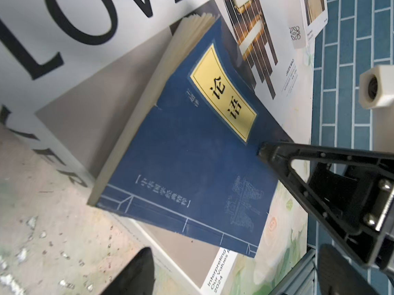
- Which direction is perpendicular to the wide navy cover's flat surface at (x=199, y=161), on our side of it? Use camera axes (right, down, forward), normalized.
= x=0.65, y=0.16, z=-0.74
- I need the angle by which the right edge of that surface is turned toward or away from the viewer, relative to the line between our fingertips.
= Away from the viewer by 49 deg.
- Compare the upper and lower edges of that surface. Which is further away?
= The lower edge.
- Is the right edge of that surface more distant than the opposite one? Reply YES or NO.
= YES
